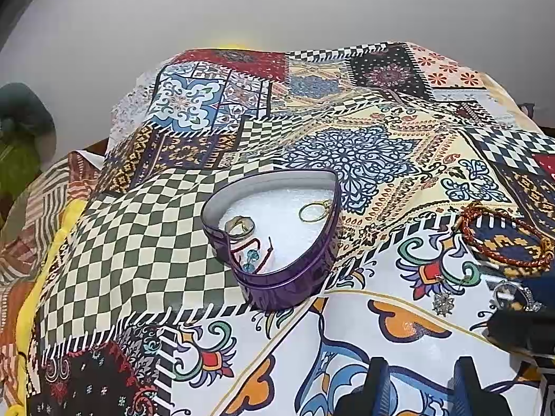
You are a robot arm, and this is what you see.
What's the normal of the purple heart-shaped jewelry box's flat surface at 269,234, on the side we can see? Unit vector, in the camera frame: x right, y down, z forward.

[-0.18, -0.78, -0.59]

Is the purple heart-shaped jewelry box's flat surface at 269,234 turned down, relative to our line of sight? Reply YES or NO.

NO

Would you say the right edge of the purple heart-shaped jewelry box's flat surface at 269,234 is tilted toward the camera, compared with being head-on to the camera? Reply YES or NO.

YES

